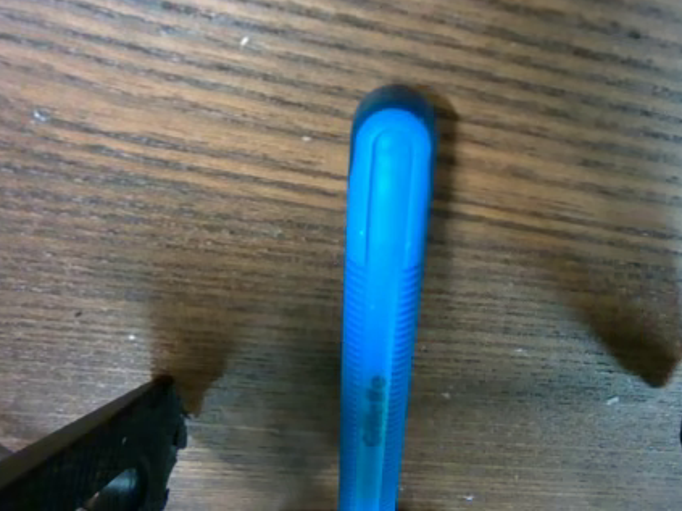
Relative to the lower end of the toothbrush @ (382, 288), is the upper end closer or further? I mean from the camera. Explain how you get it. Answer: Ends: upper (400, 86); lower (363, 510)
Axis, lower to upper (right, down, forward): [0.03, -0.83, -0.55]
Result: closer
